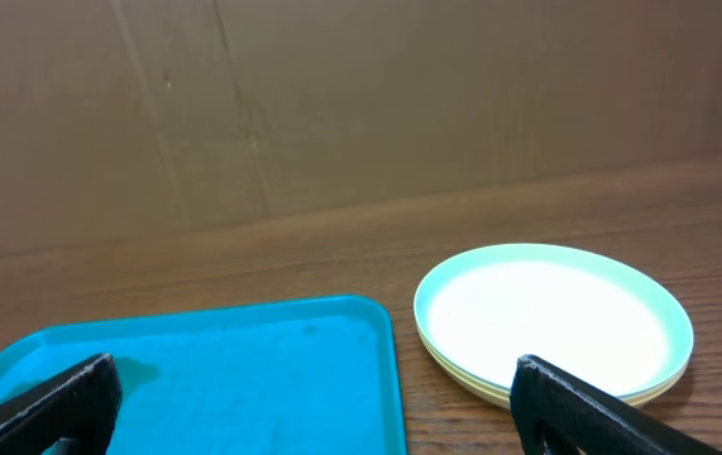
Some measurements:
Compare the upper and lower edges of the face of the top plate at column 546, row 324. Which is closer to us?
the lower edge

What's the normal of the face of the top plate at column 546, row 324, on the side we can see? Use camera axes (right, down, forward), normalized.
(-0.17, -0.87, -0.46)

